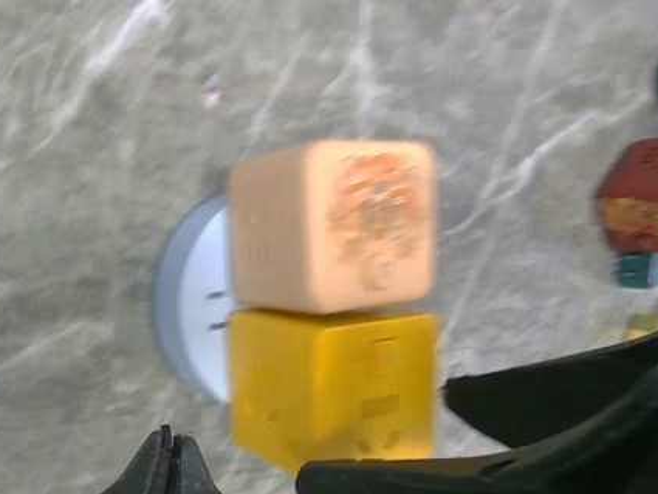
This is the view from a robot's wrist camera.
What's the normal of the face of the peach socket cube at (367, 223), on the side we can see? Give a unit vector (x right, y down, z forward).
x=0.64, y=0.00, z=-0.77
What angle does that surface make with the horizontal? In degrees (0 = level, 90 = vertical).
5 degrees
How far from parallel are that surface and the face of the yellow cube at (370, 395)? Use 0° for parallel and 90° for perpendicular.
0 degrees
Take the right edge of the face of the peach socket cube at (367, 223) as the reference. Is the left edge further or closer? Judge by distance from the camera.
closer
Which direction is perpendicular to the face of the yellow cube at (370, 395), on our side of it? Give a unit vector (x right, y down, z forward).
x=0.63, y=0.01, z=-0.77
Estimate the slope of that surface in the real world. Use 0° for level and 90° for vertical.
5 degrees
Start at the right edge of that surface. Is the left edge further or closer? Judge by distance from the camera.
closer
